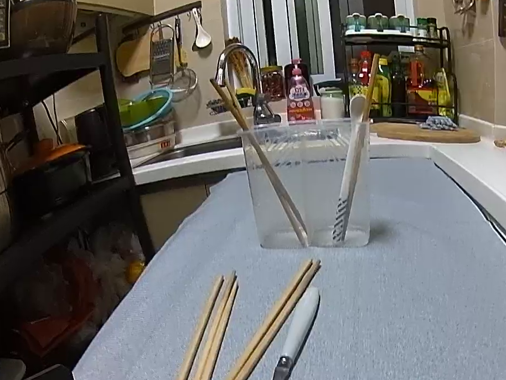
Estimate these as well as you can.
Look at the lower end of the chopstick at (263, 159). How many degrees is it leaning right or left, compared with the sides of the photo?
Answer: Right by 29 degrees
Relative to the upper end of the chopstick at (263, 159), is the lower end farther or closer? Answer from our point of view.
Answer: Farther
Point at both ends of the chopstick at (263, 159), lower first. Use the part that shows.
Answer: (309, 244) and (215, 76)
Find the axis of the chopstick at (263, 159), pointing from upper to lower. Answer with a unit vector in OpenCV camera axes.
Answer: x=0.49, y=0.85, z=0.19
